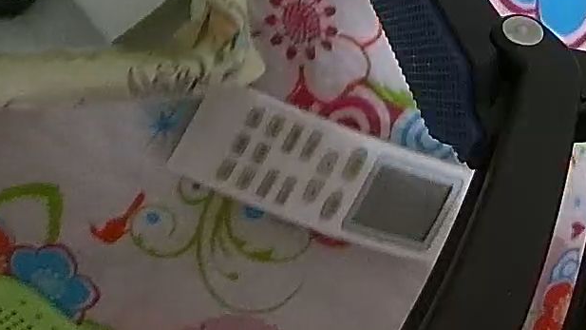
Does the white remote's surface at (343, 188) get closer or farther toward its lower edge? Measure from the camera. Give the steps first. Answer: Normal (right, down, forward): [0.09, 0.20, -0.97]
Result: farther
